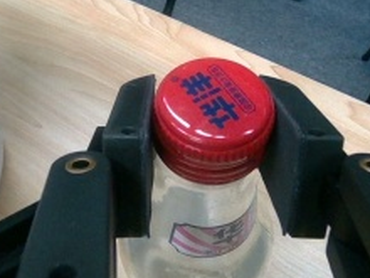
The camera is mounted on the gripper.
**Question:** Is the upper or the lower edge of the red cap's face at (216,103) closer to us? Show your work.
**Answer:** Normal (right, down, forward): (0.07, -0.61, -0.79)
Result: Lower.

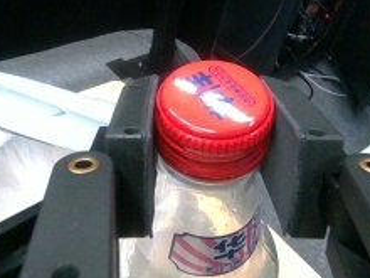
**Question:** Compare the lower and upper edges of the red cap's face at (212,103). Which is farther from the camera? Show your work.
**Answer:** Normal (right, down, forward): (0.05, -0.70, -0.71)
Result: Upper.

